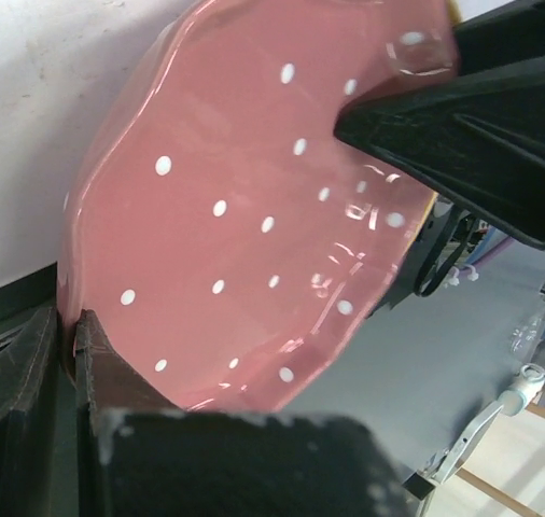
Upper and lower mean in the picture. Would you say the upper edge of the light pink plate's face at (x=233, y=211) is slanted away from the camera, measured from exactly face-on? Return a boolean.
false
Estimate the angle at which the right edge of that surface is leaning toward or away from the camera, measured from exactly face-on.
away by 47 degrees
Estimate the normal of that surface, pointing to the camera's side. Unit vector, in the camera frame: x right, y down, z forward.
[0.73, 0.38, -0.57]
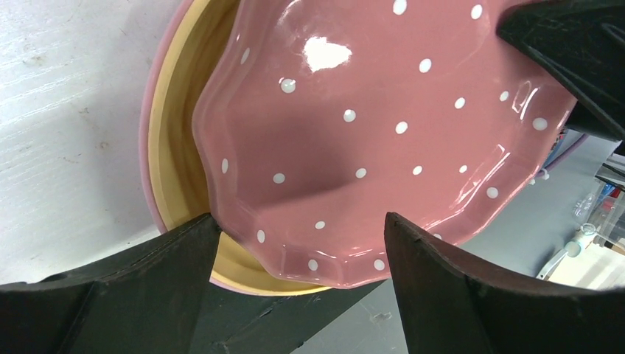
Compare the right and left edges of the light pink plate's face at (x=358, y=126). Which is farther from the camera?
right
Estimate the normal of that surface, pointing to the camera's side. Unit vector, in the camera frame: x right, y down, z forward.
[0.32, 0.51, -0.80]
